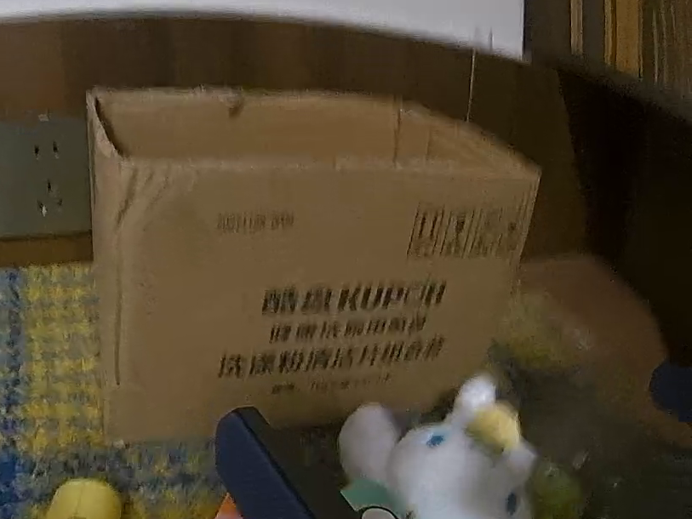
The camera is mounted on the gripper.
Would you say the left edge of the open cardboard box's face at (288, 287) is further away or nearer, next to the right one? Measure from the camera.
nearer
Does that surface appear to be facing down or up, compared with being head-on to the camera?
down
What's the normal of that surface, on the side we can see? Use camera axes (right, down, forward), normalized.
(0.43, 0.49, -0.76)
